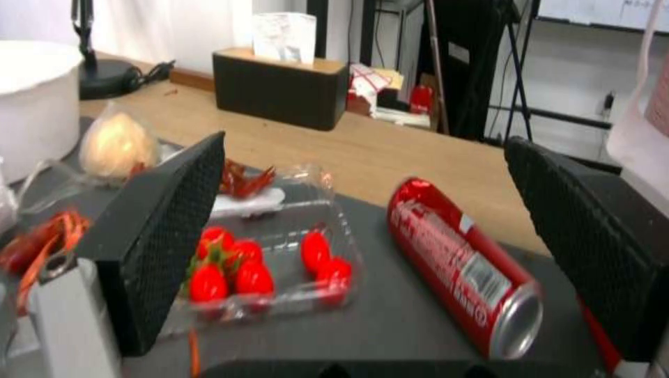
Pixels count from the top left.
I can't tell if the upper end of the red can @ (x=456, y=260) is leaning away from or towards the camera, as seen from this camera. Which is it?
Away from the camera
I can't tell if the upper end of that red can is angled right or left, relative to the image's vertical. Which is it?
Left
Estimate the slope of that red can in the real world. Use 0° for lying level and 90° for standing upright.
1°
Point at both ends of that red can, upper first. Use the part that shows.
(x=397, y=188) and (x=528, y=348)
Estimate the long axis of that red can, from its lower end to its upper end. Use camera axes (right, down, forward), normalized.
[-0.38, -0.48, 0.79]
